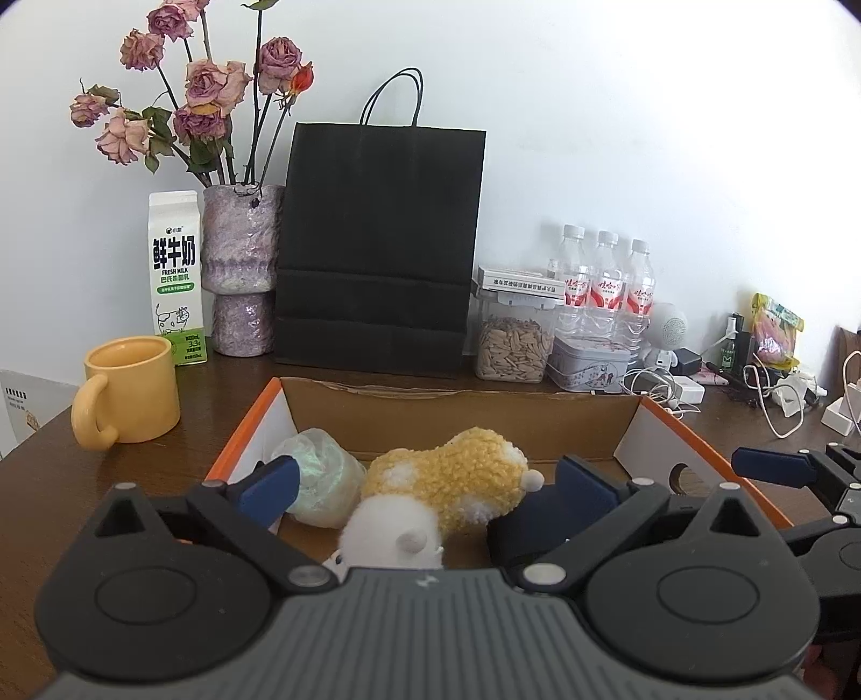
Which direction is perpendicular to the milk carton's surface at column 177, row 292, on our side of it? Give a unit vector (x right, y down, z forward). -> x=0.64, y=0.27, z=-0.72
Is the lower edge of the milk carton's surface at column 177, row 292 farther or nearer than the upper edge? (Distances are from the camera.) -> farther
